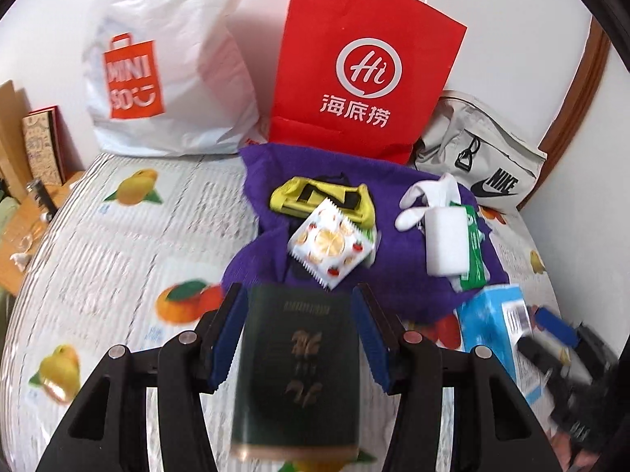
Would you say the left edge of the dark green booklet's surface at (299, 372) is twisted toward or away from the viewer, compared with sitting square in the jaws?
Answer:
Toward
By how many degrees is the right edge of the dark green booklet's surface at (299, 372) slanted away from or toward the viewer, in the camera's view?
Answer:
Away by 11 degrees
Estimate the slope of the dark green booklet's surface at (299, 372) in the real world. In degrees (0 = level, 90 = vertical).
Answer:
1 degree
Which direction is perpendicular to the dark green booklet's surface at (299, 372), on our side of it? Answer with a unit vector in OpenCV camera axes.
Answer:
x=0.24, y=-0.58, z=-0.78
